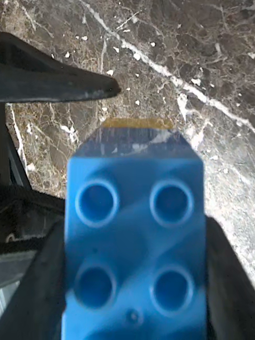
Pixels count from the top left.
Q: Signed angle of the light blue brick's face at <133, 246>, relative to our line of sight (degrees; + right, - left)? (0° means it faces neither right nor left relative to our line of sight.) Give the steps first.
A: Normal (right, down, forward): [-0.03, 0.16, -0.99]
Result: -1
